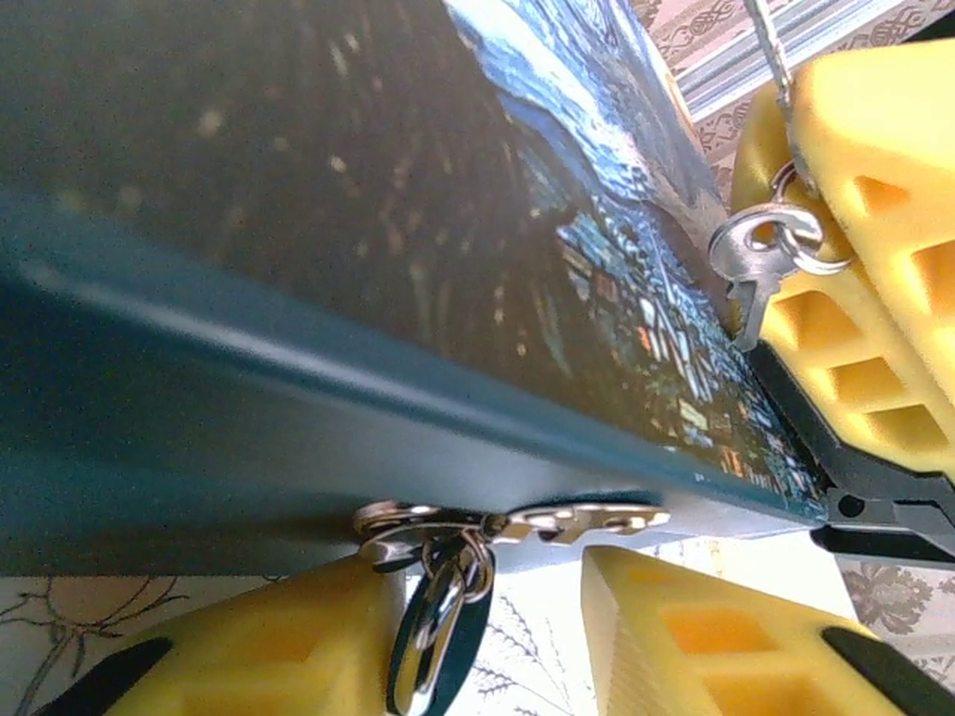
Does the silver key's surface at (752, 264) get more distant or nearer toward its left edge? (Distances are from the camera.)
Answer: more distant
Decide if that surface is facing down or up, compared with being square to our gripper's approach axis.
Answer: down
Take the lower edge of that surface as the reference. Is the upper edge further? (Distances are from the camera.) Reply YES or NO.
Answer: NO
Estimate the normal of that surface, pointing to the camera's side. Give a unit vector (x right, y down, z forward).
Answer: [-0.45, 0.68, -0.57]
